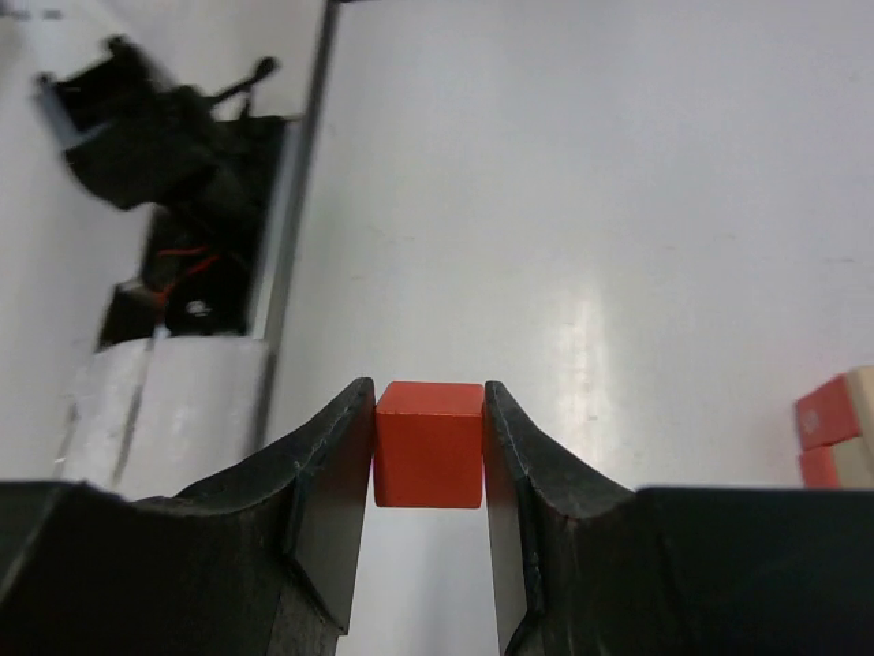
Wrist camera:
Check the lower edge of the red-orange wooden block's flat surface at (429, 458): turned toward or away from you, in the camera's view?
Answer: Away
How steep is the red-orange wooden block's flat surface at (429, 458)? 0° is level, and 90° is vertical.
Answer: 39 deg
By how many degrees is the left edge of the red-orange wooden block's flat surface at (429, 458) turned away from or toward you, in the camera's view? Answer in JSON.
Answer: {"direction": "away", "degrees": 4}
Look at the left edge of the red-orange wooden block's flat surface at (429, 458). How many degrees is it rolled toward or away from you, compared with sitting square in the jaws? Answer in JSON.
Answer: {"direction": "away", "degrees": 1}
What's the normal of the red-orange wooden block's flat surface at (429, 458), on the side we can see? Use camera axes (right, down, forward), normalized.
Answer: x=-0.05, y=0.28, z=-0.96
